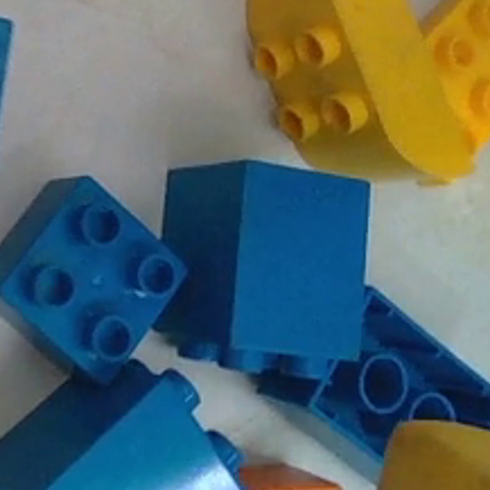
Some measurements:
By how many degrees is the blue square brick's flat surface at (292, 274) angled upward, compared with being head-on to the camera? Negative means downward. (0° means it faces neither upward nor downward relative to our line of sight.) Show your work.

Normal (right, down, forward): x=0.57, y=0.00, z=-0.82
Result: -2

